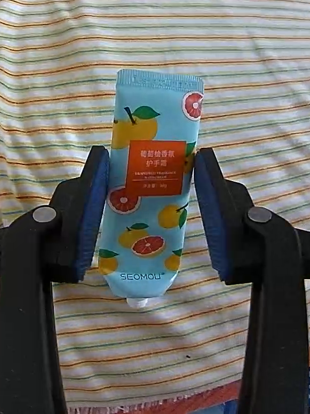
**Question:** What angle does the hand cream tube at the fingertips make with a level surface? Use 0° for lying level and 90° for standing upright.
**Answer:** 16 degrees

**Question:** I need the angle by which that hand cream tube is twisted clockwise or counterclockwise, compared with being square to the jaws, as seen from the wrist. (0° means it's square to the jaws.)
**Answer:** clockwise by 7 degrees

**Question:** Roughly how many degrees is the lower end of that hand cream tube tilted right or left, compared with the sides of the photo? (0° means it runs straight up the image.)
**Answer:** left by 7 degrees

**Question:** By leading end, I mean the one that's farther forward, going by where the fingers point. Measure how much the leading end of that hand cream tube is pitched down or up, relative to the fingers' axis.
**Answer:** up by 61 degrees

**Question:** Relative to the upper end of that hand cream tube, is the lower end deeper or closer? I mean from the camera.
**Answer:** deeper

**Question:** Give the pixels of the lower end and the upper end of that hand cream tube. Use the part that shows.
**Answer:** (134, 304) and (160, 72)

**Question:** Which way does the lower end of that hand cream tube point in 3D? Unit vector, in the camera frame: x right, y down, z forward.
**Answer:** [-0.11, 0.98, 0.18]

